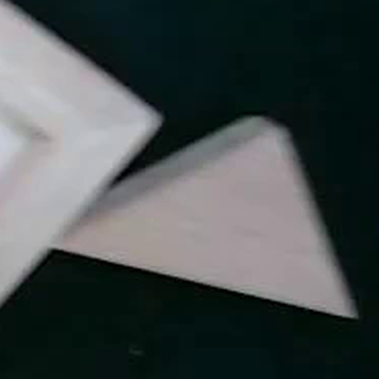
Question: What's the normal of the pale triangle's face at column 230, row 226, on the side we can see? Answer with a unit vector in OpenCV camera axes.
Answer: [0.41, 0.38, -0.83]

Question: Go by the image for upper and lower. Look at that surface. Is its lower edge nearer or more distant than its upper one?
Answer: More distant.

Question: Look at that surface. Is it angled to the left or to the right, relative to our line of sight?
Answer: Right.

